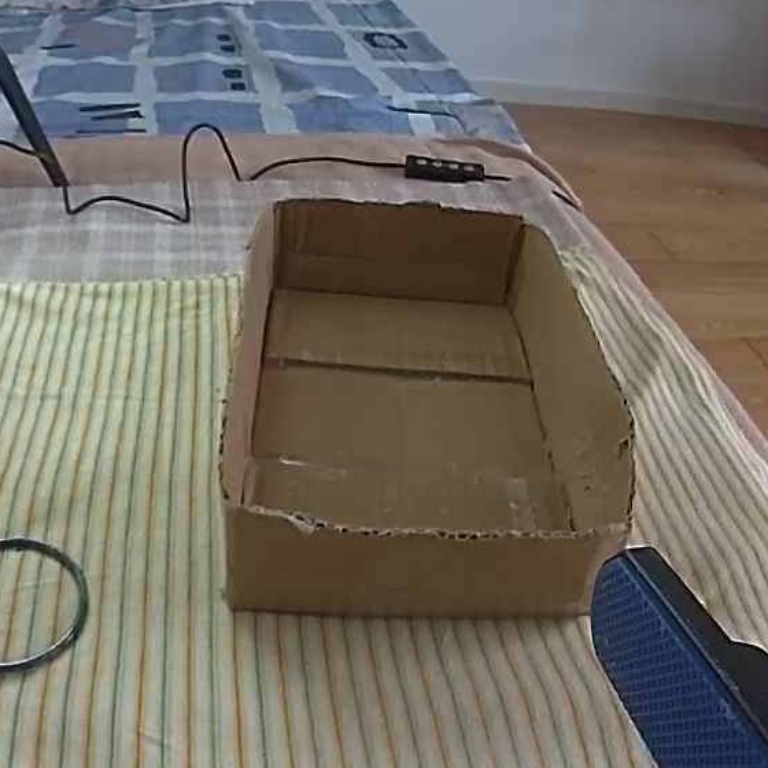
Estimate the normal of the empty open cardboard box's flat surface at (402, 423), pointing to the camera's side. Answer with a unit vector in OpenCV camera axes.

(0.13, -0.79, -0.60)

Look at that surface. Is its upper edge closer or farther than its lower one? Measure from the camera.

Farther

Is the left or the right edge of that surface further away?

Right

